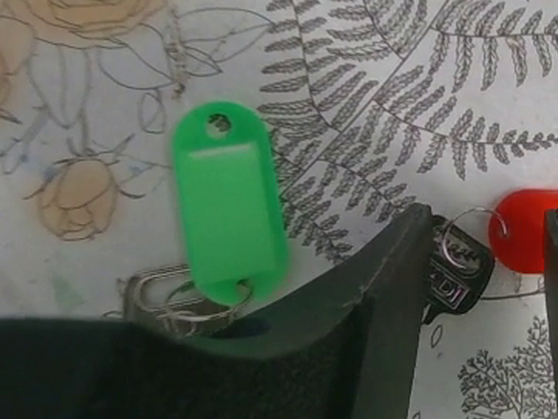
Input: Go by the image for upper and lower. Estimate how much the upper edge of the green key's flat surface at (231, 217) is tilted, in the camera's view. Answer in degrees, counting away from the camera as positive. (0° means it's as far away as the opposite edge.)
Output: 0
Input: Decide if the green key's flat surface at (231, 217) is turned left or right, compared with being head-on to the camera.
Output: left
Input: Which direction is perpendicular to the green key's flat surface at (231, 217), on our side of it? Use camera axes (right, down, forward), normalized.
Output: x=-0.13, y=-0.02, z=-0.99
